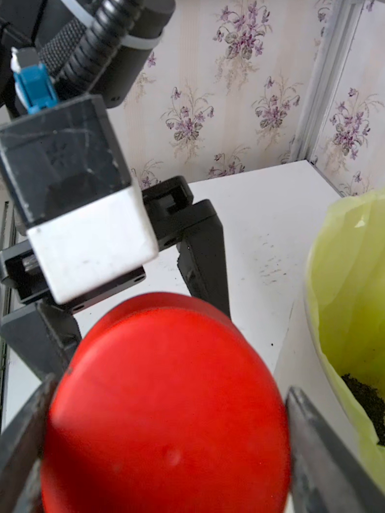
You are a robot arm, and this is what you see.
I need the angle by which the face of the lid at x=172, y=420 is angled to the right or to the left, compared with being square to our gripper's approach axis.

3 degrees right

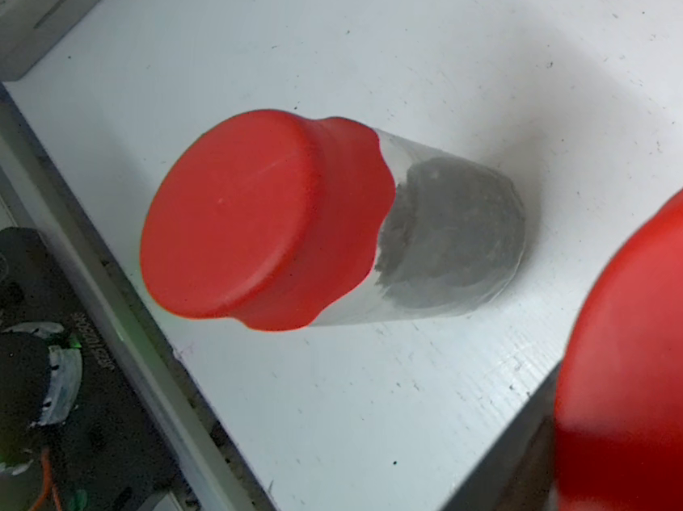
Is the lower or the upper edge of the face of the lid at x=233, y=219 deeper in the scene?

upper

